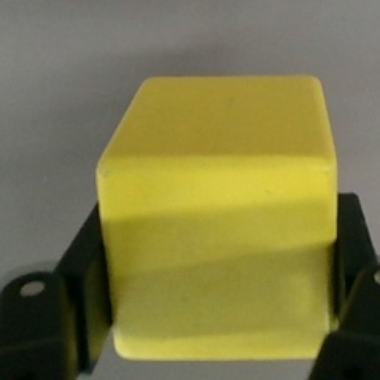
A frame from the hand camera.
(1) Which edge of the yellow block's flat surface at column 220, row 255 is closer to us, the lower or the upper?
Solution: The upper edge
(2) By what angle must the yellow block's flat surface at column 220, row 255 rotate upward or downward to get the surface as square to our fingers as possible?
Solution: Turn it 4° upward
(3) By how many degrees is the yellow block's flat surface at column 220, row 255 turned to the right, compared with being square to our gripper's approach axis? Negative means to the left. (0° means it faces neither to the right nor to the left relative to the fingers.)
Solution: -3
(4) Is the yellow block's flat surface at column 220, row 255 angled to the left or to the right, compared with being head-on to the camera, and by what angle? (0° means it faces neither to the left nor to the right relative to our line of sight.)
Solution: 8° to the left
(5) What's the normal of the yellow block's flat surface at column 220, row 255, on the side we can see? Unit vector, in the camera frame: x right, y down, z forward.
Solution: (-0.16, 0.46, -0.87)
